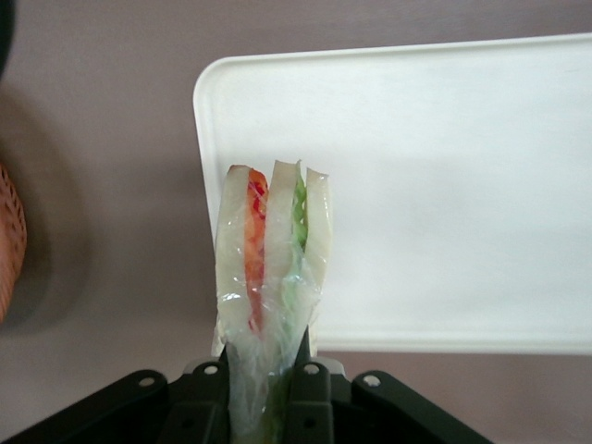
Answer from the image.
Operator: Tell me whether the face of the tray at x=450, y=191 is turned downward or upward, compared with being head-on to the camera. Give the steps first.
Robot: Normal (right, down, forward): (-0.10, 0.34, -0.94)
Result: Down
